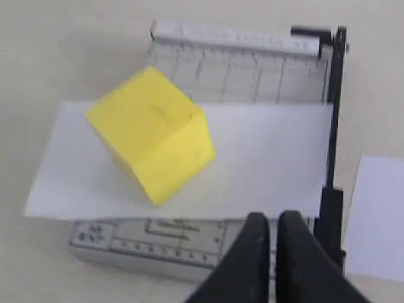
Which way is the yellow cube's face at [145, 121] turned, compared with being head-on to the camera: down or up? Up
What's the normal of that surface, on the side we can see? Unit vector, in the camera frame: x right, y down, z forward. [-0.18, -0.53, -0.83]
